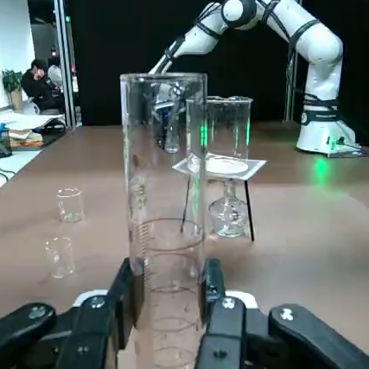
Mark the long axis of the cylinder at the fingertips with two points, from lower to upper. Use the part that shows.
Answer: (172, 368) and (159, 73)
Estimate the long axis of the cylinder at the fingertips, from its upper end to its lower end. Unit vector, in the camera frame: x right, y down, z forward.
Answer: x=0.03, y=0.96, z=0.28
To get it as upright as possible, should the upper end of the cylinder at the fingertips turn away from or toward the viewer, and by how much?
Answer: Turn it toward the viewer by 4 degrees
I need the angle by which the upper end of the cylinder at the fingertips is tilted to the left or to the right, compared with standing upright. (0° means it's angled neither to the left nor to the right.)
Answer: 0 degrees
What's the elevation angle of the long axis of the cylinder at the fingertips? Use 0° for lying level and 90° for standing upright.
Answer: 86 degrees
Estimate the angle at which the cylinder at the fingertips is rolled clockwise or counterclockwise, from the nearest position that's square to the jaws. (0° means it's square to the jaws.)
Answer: Counterclockwise by 1 degree
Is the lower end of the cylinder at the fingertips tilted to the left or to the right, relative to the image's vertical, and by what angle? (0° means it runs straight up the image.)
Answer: To the right by 3 degrees
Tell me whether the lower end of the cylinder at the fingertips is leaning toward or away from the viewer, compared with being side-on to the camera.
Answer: Away from the viewer
